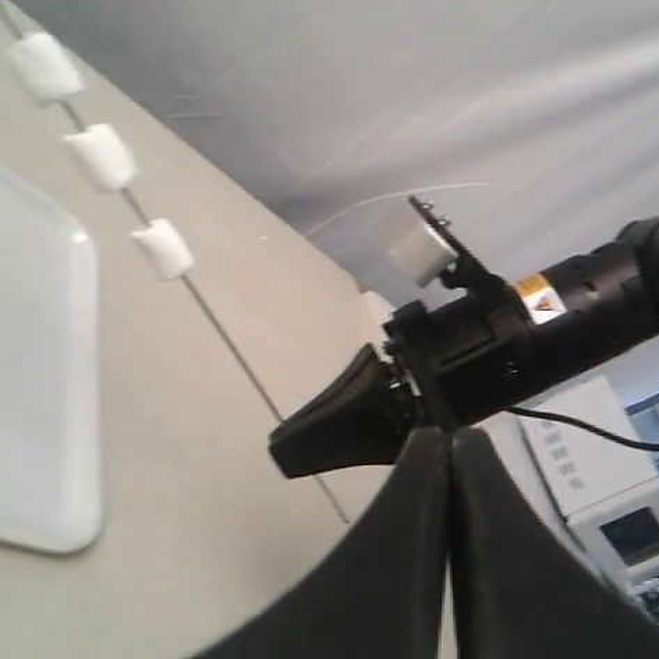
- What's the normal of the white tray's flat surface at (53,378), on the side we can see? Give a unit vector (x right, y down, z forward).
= [0.79, -0.52, -0.32]
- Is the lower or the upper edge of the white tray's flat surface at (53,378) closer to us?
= The lower edge
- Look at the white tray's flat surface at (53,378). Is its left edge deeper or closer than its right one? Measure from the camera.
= Closer
